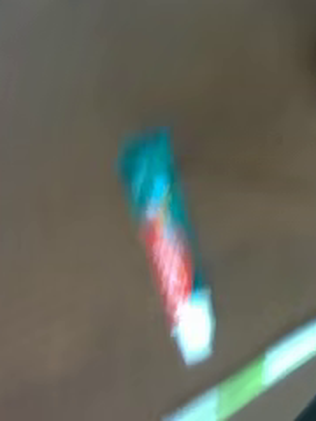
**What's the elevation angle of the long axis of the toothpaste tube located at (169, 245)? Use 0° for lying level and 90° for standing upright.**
5°

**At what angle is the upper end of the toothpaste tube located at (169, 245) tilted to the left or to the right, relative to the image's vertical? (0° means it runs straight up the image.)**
left by 16°

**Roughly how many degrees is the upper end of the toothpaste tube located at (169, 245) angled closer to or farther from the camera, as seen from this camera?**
farther by 20°

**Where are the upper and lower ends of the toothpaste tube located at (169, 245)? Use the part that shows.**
(137, 135) and (202, 359)

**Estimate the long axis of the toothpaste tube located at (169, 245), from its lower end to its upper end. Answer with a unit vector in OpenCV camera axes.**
(-0.27, -0.89, 0.38)

